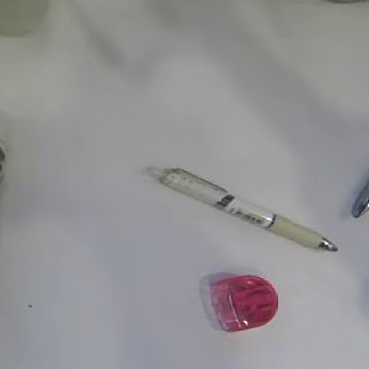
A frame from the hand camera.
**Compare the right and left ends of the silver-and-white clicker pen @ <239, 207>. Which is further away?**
Right

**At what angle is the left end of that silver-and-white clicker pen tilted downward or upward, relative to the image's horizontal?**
24° up

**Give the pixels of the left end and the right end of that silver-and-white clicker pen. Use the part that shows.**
<151, 168> and <336, 251>

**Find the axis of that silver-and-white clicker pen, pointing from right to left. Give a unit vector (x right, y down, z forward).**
x=-0.86, y=-0.43, z=-0.28

